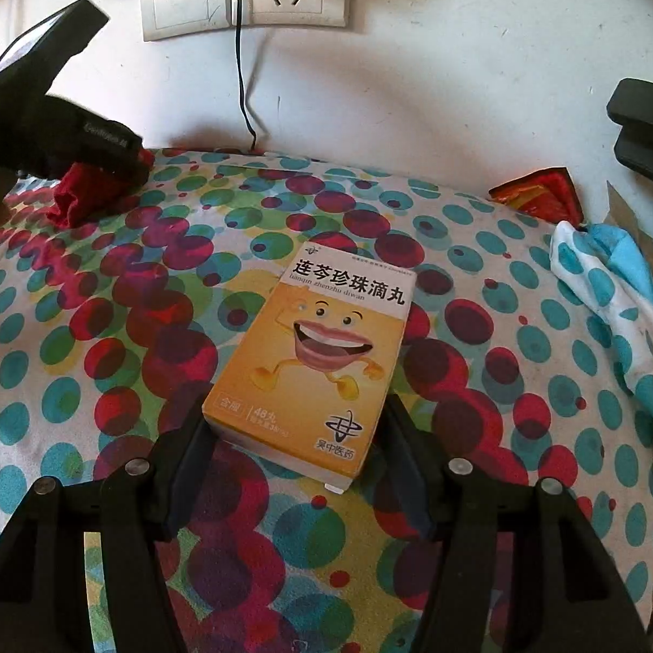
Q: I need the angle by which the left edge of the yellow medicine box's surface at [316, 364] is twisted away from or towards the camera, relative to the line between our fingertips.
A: 0°.
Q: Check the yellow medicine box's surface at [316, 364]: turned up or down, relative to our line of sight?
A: Up.
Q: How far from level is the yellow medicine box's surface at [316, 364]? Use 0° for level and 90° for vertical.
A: 1°.
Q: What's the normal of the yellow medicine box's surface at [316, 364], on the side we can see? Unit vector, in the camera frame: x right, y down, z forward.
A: x=0.08, y=-0.58, z=-0.81
